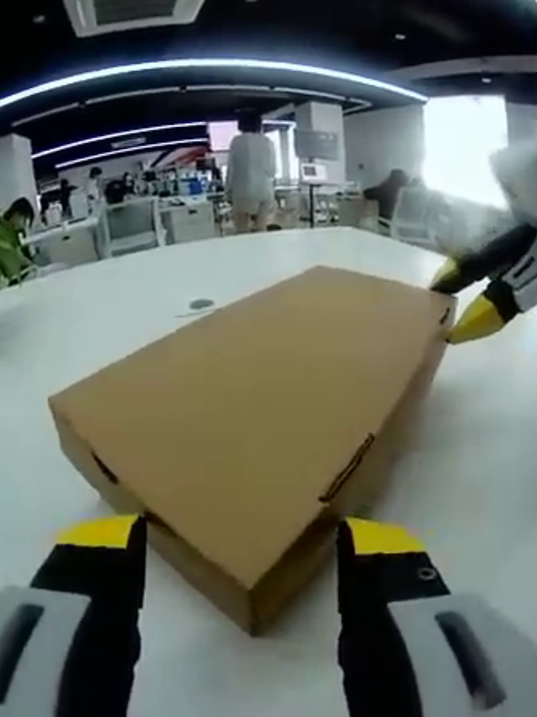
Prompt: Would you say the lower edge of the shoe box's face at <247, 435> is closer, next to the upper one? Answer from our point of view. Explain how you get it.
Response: Normal (right, down, forward): [-0.02, -0.85, -0.52]
Result: Yes.

